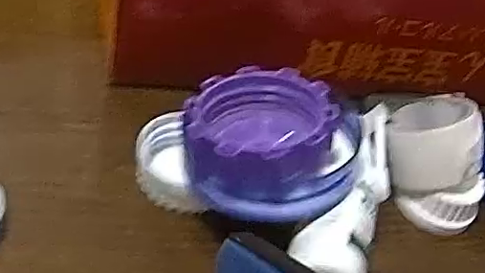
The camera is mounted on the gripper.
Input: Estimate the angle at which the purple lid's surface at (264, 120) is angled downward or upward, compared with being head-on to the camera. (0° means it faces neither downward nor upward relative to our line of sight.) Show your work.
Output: Normal (right, down, forward): x=-0.01, y=-0.79, z=-0.61
Result: 54° upward
